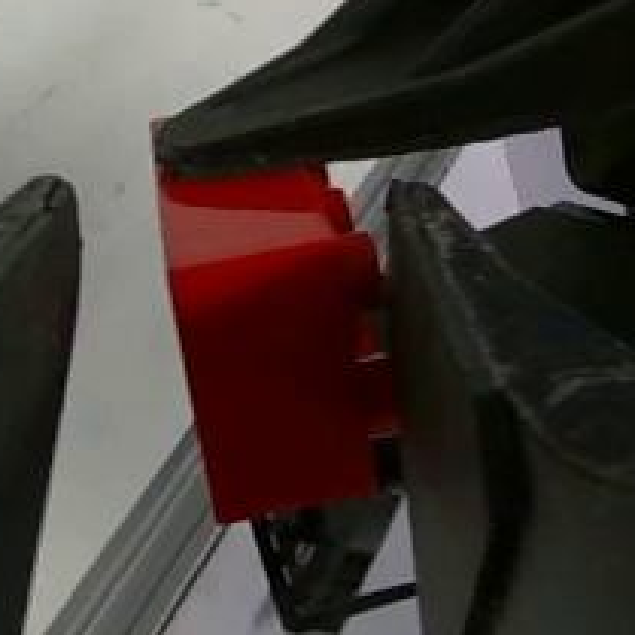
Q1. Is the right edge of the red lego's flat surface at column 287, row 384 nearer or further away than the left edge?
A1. further away

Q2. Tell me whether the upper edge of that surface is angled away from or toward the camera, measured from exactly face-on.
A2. toward the camera

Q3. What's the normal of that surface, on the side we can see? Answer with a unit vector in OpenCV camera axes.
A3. x=0.18, y=0.38, z=-0.91

